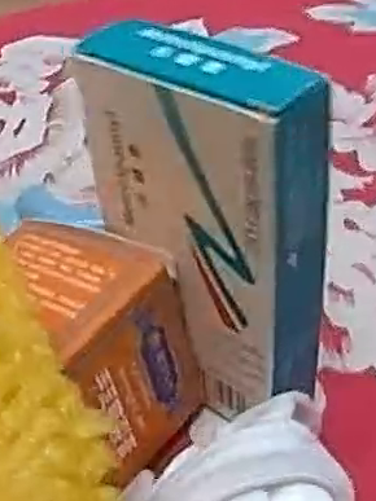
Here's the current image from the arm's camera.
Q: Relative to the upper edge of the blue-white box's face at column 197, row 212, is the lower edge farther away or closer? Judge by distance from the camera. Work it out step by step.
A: Normal (right, down, forward): x=-0.62, y=0.47, z=-0.62
Result: Farther away
